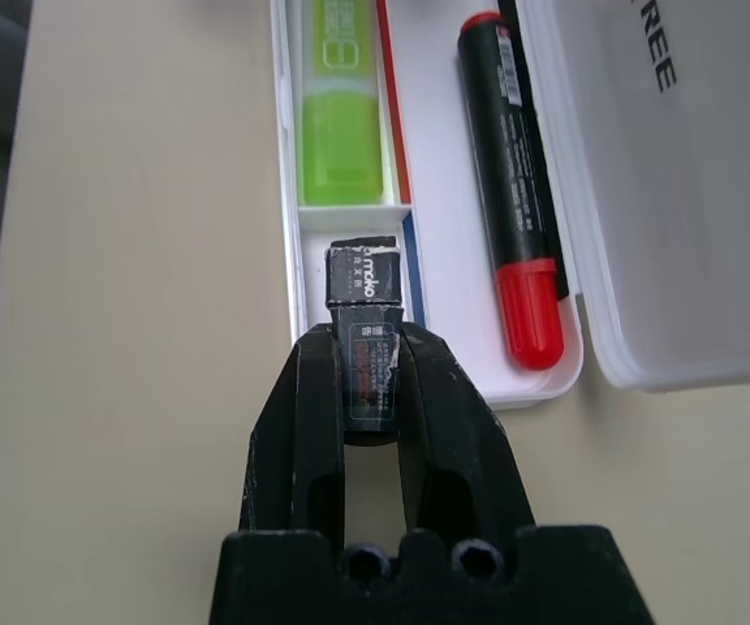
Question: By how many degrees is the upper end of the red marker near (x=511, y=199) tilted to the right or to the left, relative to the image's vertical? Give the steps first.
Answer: Ends: upper (x=480, y=14); lower (x=539, y=369)
Result: 9 degrees to the left.

